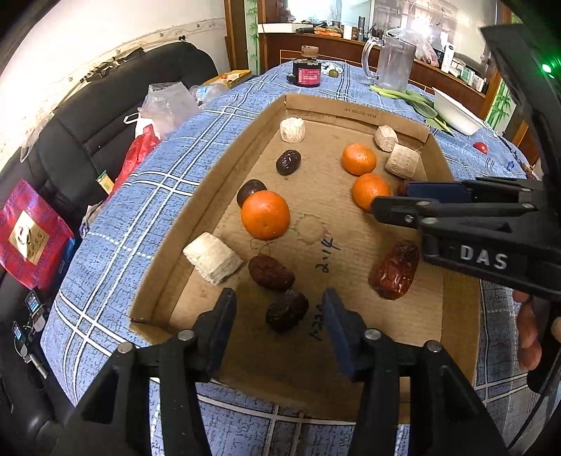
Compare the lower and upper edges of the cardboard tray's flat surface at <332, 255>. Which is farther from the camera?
the upper edge

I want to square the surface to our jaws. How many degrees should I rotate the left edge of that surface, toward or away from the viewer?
turn it 2 deg toward the viewer

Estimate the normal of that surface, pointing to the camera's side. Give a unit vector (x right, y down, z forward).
[-0.01, -0.57, -0.82]

